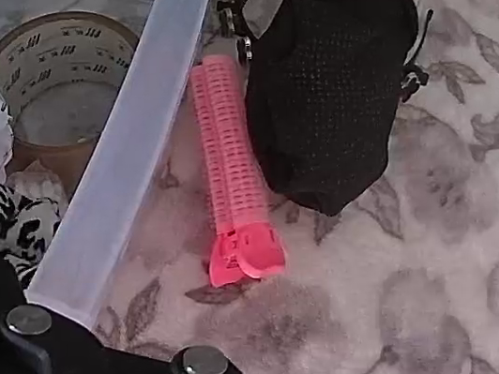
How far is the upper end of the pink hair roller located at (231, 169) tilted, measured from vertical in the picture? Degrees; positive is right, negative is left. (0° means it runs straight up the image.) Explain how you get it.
Ends: upper (207, 56); lower (247, 283)
Result: -10

